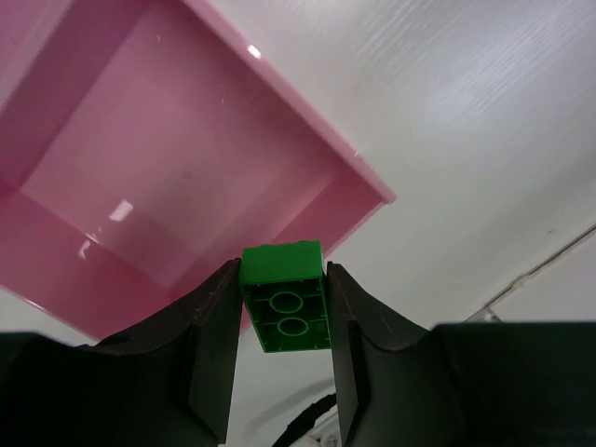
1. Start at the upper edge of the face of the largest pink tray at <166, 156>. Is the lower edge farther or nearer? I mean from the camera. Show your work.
Normal (right, down, forward): [0.05, 0.42, -0.91]
Result: farther
